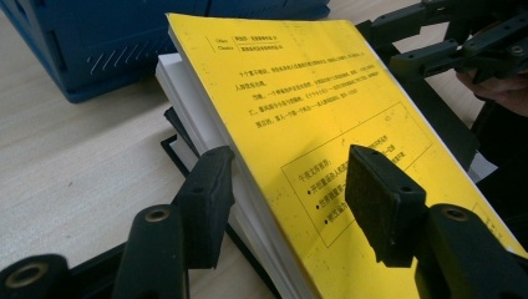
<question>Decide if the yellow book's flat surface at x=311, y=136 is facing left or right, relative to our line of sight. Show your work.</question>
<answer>Normal (right, down, forward): [0.44, -0.42, -0.79]
Result: Right.</answer>
